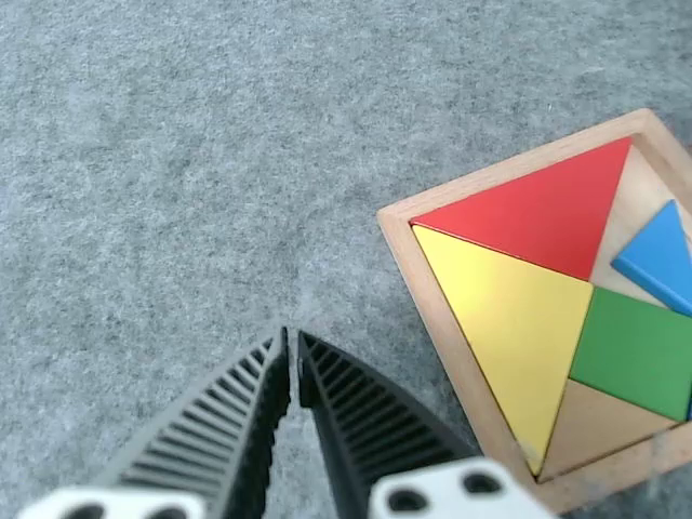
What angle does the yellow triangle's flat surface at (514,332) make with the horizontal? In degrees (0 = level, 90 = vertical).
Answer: 2 degrees
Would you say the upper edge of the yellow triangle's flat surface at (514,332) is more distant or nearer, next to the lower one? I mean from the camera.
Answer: more distant
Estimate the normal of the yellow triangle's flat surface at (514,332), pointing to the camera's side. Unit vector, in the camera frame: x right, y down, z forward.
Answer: [-0.16, -0.42, -0.89]
